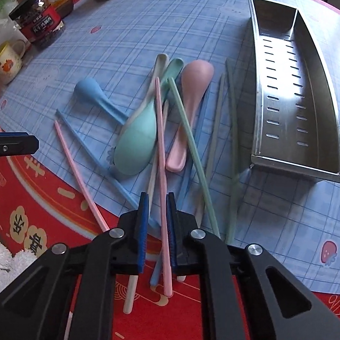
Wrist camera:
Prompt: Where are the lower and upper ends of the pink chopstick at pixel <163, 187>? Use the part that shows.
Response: <167, 297> and <157, 76>

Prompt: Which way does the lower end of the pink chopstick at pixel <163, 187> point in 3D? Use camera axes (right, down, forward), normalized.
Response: (0.05, 0.98, -0.18)

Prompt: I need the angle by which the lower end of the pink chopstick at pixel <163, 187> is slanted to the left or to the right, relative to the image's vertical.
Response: 2° right

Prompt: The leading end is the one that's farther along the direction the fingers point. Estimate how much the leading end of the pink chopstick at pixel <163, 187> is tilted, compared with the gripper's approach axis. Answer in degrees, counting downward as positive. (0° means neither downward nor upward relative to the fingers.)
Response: -58

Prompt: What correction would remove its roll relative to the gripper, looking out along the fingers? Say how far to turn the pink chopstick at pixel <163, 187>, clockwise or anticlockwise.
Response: Turn it 3° clockwise

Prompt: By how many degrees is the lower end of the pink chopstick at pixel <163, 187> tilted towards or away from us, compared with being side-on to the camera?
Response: 8° towards

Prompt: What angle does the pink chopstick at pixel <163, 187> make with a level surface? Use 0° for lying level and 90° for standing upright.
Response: 3°

